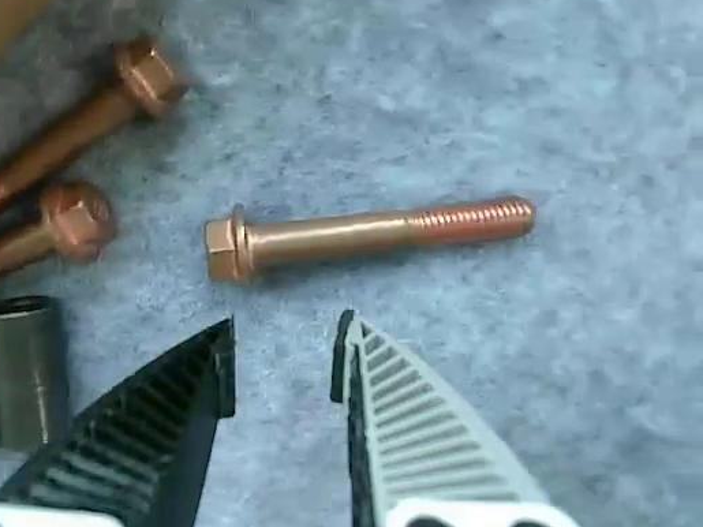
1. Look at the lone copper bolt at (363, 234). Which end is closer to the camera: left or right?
Left
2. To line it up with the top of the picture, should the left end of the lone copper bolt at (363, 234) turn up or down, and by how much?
Turn it up by 6 deg
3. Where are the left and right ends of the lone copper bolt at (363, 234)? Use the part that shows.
(206, 252) and (535, 215)
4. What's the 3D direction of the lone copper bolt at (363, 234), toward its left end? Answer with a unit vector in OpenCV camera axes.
x=-0.97, y=0.11, z=-0.20
